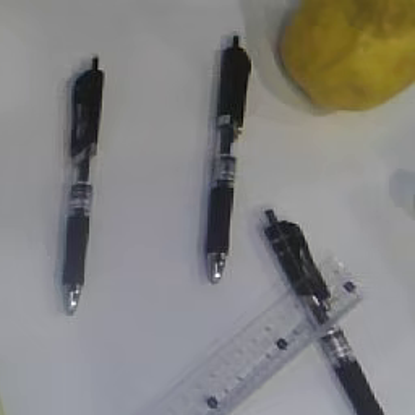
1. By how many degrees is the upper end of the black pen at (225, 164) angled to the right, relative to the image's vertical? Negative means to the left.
6
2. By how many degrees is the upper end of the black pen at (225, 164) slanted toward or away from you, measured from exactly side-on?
Away from me by 27°.
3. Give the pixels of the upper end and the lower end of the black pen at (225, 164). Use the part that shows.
(238, 36) and (212, 282)
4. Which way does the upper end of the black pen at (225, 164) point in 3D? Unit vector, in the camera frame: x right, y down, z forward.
[0.06, -0.91, 0.40]
